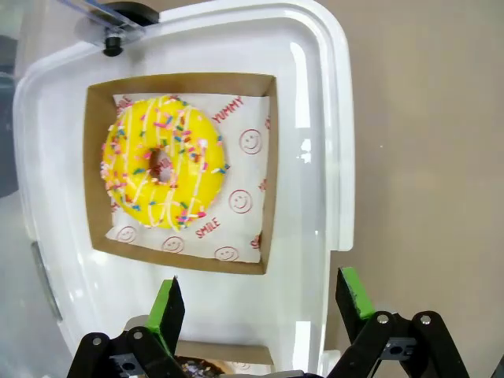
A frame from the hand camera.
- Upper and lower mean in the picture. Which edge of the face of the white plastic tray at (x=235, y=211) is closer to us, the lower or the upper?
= upper
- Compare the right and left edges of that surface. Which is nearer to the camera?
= right
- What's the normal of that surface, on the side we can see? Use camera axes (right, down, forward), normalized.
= x=-0.13, y=0.19, z=-0.97
